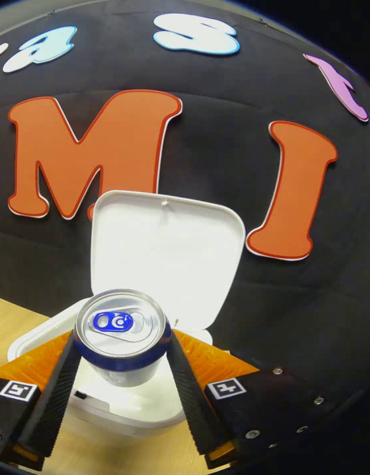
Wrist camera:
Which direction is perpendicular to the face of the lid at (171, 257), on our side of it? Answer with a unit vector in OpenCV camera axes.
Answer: x=-0.21, y=0.23, z=-0.95
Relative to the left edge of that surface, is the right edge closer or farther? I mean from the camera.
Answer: Closer
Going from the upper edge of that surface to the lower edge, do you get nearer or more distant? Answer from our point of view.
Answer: More distant
